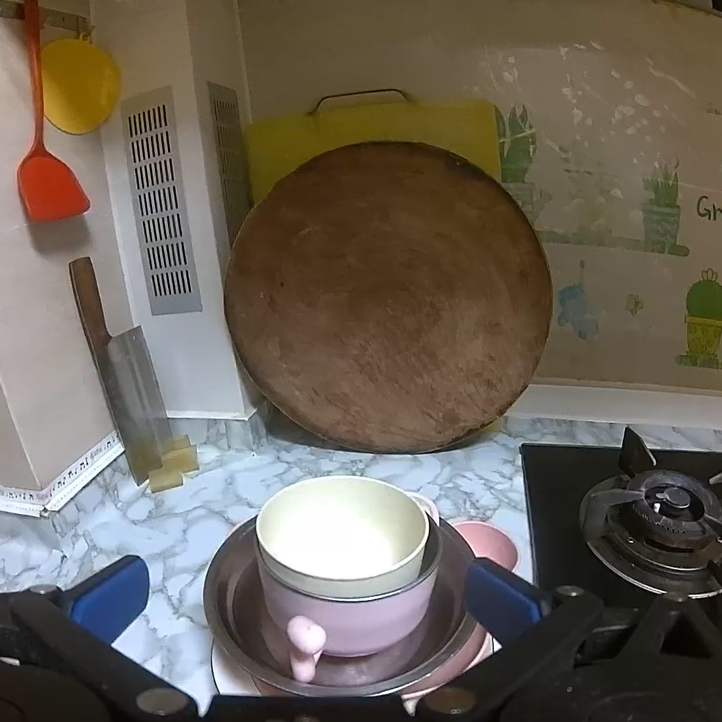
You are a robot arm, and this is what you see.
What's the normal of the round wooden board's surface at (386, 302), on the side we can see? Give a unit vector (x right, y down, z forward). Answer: (-0.14, 0.37, -0.92)
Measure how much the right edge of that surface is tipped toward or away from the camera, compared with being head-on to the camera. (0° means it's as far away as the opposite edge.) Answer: 5° toward
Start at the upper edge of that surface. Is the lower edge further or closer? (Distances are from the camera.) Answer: further
